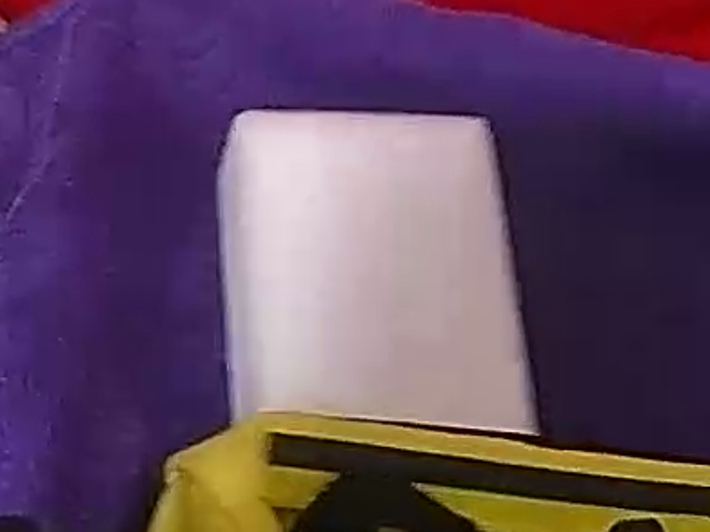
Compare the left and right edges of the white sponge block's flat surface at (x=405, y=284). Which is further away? Right.
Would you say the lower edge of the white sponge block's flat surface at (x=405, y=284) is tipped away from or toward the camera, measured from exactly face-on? Toward.
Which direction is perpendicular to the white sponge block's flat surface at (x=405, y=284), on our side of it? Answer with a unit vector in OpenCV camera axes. x=0.42, y=-0.41, z=-0.81
